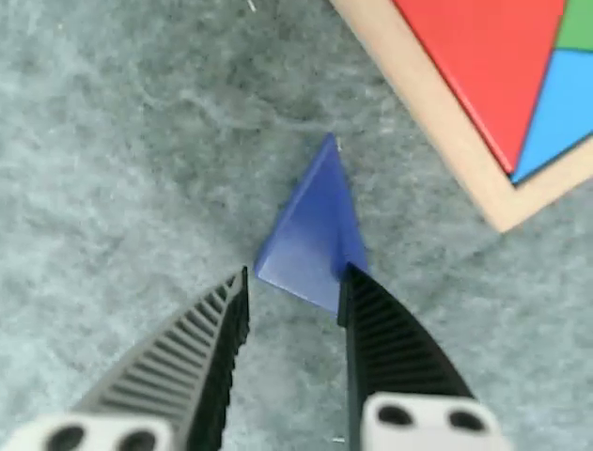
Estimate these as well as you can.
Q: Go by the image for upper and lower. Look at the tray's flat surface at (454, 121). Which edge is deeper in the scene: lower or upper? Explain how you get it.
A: Normal (right, down, forward): [0.07, 0.41, -0.91]
Result: lower
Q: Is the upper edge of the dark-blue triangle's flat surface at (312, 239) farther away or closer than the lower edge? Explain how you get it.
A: Normal (right, down, forward): [0.09, 0.36, -0.93]
Result: closer
